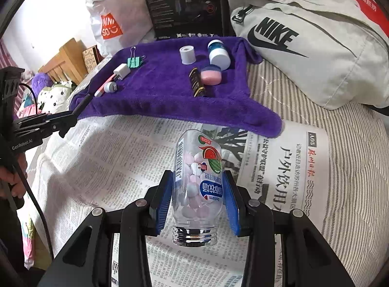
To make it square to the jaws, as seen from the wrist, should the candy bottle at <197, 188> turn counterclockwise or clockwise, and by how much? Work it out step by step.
Ends: upper <199, 129>; lower <196, 247>
Axis, lower to upper (right, down, forward): (0.03, -0.94, 0.34)
Fingers: (0.02, -0.30, 0.95)
Result: turn it 2 degrees counterclockwise
